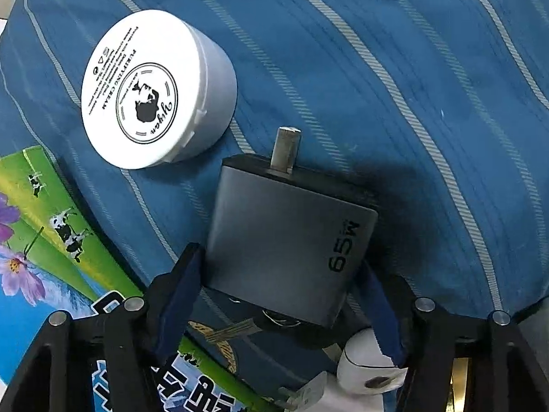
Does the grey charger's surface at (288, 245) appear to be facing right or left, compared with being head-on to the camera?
Left
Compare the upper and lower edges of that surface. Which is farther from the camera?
The lower edge
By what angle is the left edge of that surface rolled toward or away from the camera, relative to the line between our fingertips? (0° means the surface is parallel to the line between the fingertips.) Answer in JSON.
{"direction": "away", "degrees": 10}
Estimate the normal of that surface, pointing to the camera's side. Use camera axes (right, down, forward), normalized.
(-0.19, 0.17, -0.97)
